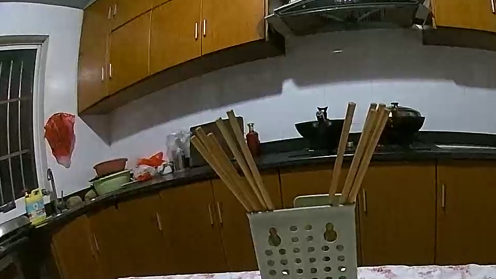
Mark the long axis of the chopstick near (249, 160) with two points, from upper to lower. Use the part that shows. (229, 110) and (271, 210)
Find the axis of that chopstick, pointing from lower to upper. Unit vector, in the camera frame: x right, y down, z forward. (-0.39, -0.91, -0.16)
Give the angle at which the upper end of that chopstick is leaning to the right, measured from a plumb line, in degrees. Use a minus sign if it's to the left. -16
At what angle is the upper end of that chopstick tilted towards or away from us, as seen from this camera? 13 deg towards
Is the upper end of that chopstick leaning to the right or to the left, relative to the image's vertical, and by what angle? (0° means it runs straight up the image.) 23 deg left
